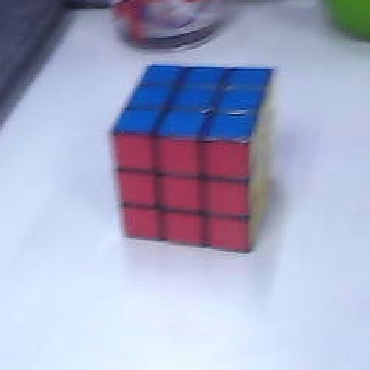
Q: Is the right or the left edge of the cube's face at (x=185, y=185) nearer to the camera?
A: right
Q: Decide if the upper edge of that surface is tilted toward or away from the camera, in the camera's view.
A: toward
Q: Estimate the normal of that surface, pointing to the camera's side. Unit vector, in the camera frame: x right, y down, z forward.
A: (-0.23, 0.60, -0.76)
